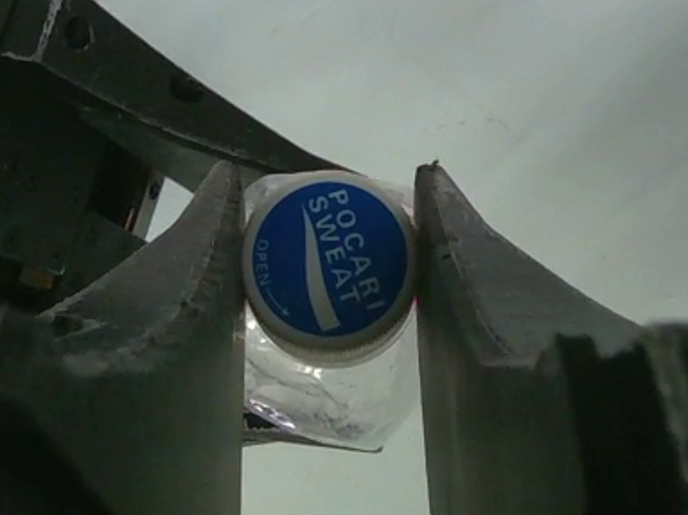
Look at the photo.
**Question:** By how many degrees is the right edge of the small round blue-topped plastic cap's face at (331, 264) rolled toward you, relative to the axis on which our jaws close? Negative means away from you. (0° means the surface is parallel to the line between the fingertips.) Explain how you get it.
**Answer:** Normal (right, down, forward): [0.03, -0.26, -0.96]
Line between the fingertips: [1.00, -0.01, -0.01]
Result: -3

